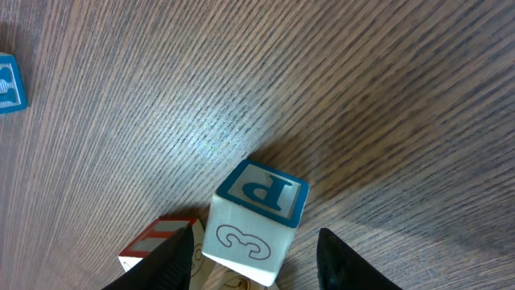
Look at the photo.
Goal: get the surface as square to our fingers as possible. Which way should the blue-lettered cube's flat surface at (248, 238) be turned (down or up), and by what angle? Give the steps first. Normal (right, down, forward): [-0.32, 0.36, -0.88]
Fingers: [0.00, -0.42, 0.91]
Result: Turn it 2° down
